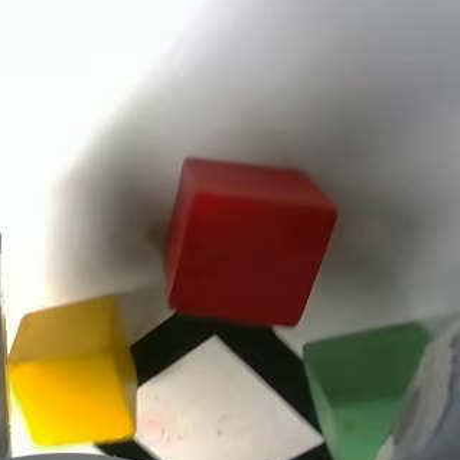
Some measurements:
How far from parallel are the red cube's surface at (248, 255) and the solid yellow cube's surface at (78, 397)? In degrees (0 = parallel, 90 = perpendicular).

1 deg

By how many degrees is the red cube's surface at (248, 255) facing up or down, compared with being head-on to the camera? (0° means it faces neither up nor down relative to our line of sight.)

25 deg down

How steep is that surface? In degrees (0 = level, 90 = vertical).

0 deg

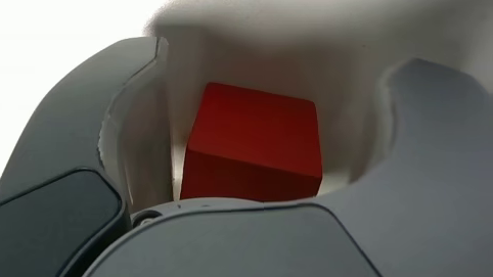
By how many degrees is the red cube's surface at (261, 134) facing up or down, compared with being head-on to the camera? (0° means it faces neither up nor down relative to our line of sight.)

50 deg up

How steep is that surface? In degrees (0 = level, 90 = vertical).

88 deg

